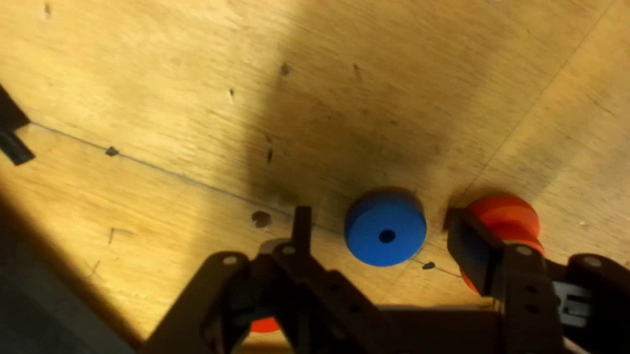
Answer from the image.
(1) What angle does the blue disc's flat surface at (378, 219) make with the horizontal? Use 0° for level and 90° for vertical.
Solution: 6°
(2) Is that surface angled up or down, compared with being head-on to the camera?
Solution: down
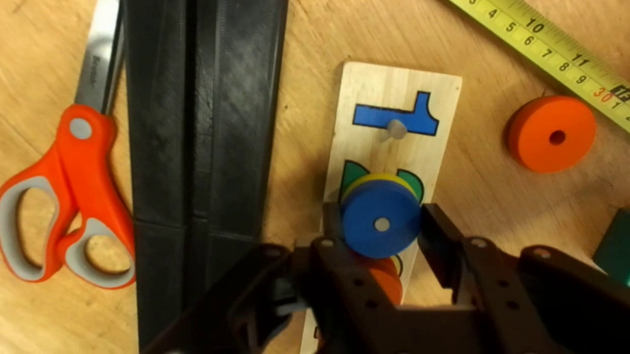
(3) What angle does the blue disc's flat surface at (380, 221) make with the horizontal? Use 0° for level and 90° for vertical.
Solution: 6°
